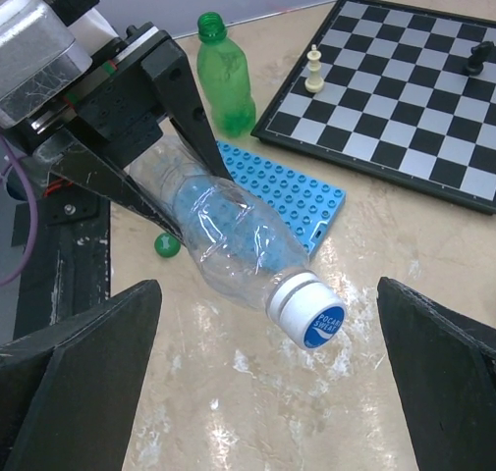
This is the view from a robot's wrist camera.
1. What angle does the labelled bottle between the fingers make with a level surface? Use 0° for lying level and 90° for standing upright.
9 deg
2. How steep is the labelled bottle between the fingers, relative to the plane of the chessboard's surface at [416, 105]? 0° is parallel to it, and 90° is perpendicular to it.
8 deg
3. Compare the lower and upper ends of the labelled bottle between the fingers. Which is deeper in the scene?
upper
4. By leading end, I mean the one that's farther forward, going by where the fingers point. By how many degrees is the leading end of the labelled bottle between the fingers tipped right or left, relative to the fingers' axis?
left by 38 deg
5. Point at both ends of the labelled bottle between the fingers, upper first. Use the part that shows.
[148, 148] and [332, 335]
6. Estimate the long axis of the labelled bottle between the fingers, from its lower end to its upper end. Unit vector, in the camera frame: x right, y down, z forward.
[-0.58, -0.57, 0.58]
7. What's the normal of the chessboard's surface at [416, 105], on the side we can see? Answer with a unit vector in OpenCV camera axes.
[-0.17, -0.45, -0.87]
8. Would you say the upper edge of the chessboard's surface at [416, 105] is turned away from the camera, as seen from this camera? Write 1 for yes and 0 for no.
1
